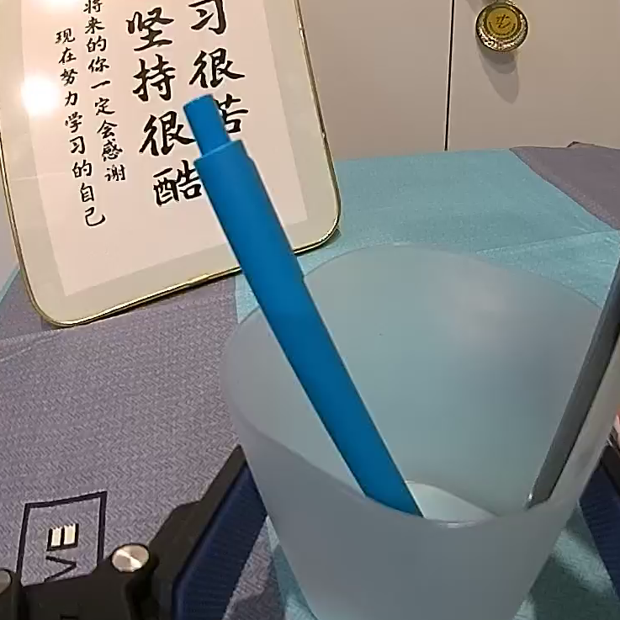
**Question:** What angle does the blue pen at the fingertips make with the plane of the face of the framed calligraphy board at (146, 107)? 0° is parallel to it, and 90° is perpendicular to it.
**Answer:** 2 deg.

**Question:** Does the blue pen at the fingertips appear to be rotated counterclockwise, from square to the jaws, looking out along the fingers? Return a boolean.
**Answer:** True

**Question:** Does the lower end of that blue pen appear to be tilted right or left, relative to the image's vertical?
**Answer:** Right.

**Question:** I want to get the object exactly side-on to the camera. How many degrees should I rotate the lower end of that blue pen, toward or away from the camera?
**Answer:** Turn it toward the camera by 19 deg.

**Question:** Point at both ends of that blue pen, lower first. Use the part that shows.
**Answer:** (402, 526) and (199, 97)

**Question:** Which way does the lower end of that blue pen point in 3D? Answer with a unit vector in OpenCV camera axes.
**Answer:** x=0.41, y=0.87, z=0.27

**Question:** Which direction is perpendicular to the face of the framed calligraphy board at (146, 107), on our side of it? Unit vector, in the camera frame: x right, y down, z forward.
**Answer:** x=0.31, y=0.11, z=-0.94

